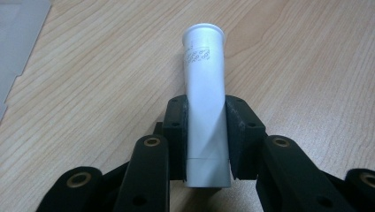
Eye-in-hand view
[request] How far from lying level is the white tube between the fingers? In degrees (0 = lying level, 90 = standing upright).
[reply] 10°
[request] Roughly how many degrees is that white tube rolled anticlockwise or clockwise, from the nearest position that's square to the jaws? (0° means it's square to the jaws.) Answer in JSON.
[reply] {"direction": "none", "degrees": 0}
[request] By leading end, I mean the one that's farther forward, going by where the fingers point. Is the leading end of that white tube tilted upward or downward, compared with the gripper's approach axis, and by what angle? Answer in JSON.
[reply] {"direction": "up", "degrees": 57}
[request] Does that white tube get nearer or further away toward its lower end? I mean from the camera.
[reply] nearer
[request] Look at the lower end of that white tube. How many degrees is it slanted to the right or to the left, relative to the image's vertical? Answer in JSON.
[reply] {"direction": "right", "degrees": 2}
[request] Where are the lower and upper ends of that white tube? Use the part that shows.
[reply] (209, 187) and (204, 23)
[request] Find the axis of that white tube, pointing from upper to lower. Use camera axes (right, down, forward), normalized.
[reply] (0.00, 0.96, -0.26)
